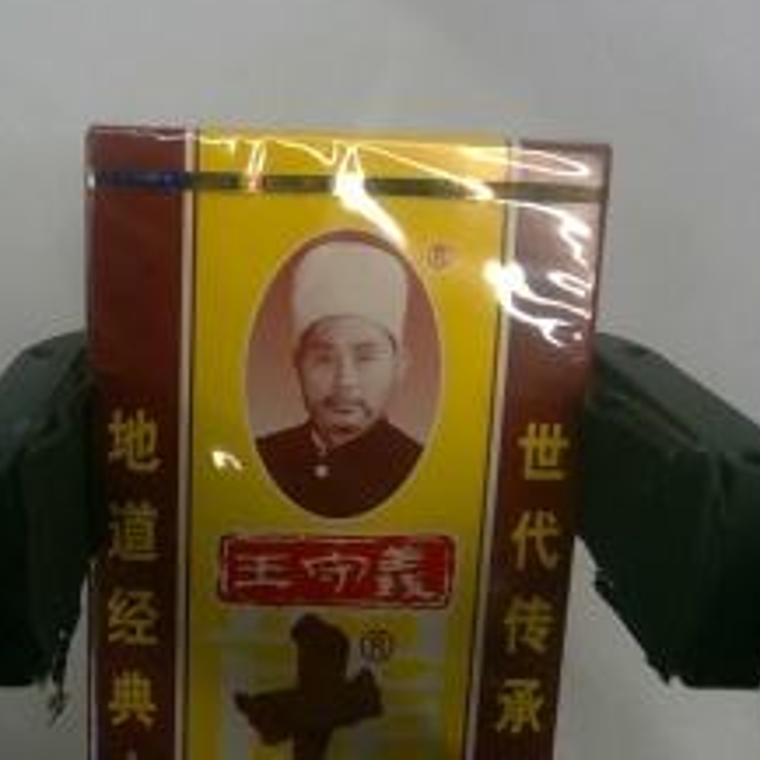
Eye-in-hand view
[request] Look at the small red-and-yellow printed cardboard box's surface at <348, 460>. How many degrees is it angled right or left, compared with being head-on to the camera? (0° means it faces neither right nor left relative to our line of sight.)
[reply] Right by 6 deg
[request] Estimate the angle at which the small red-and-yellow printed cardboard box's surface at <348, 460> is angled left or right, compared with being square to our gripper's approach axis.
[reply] Left by 1 deg
